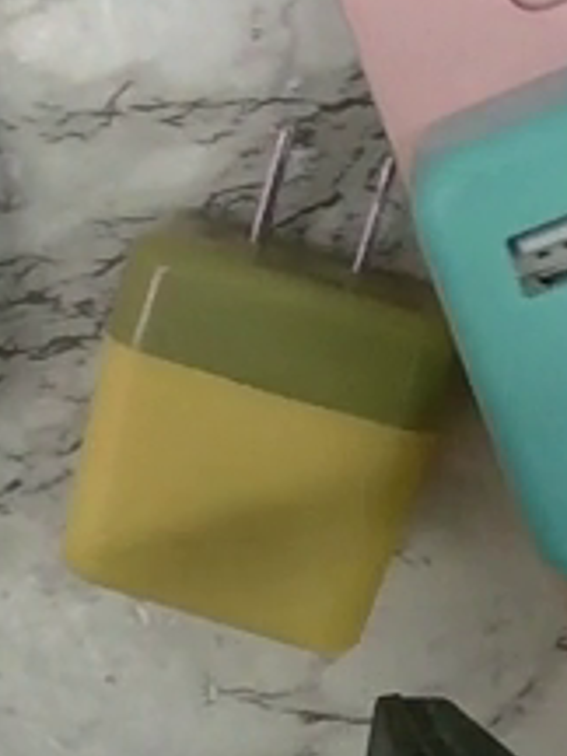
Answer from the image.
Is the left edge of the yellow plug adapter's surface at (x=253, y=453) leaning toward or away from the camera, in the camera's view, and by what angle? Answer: 5 deg away
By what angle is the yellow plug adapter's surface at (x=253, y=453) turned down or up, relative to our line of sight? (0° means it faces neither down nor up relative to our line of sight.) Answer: 16 deg down
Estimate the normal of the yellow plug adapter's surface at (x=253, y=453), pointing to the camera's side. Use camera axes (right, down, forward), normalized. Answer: (-0.07, 0.23, -0.97)
